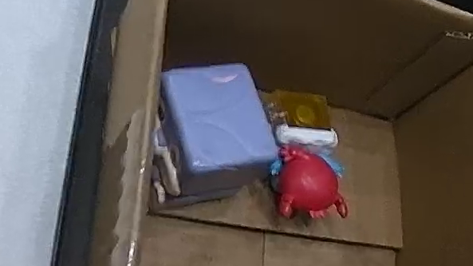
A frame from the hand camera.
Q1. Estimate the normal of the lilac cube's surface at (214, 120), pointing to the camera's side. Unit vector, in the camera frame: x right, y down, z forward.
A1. [0.34, -0.39, -0.85]

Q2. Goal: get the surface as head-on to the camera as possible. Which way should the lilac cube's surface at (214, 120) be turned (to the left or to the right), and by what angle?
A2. turn it 20 degrees left

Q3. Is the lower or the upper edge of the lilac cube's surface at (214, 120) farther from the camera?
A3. upper

